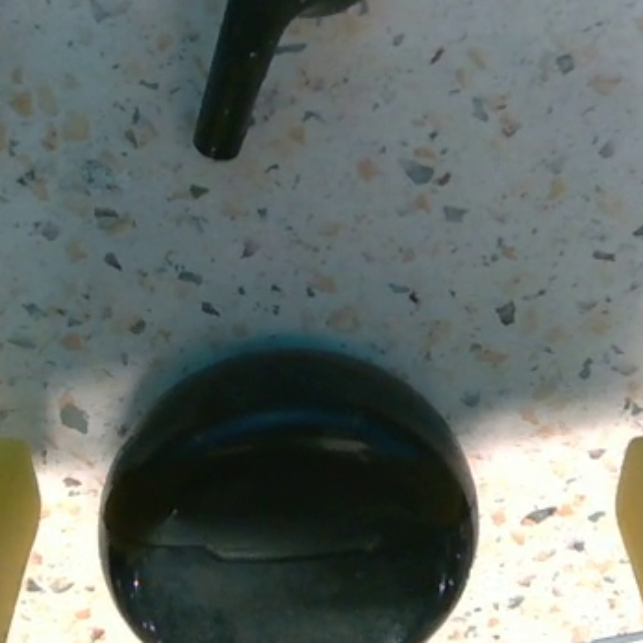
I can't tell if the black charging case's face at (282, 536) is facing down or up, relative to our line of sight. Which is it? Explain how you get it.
Normal (right, down, forward): [0.09, 0.43, -0.90]
Result: Down.

